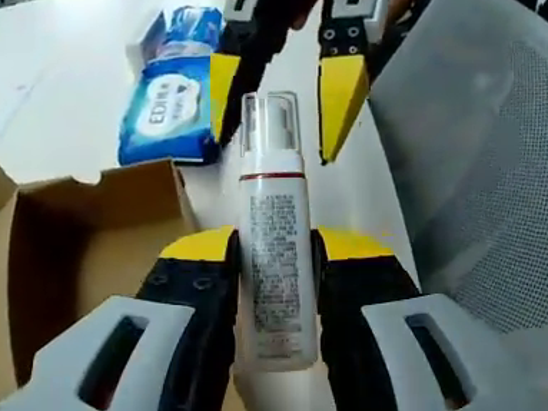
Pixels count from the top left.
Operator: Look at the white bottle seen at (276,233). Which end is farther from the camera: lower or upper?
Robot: Upper
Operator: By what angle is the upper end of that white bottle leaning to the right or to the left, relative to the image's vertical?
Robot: 2° left
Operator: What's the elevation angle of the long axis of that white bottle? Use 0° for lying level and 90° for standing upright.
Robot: 15°
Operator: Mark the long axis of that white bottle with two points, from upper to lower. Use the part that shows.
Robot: (271,92) and (281,370)
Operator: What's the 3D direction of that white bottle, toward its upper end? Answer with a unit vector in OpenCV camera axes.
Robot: [-0.03, -0.97, 0.24]
